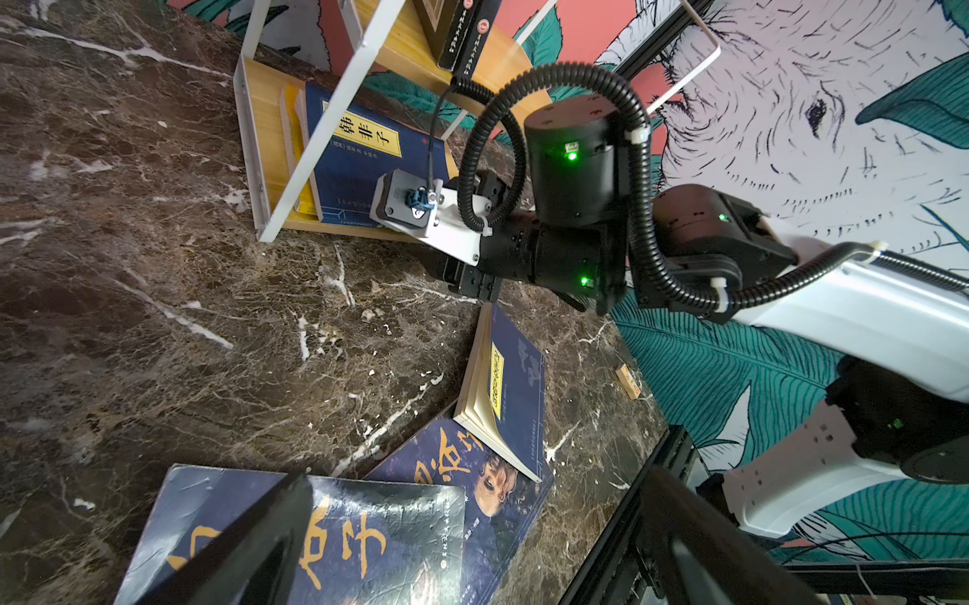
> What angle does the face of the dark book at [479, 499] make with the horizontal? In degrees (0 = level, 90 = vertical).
1°.
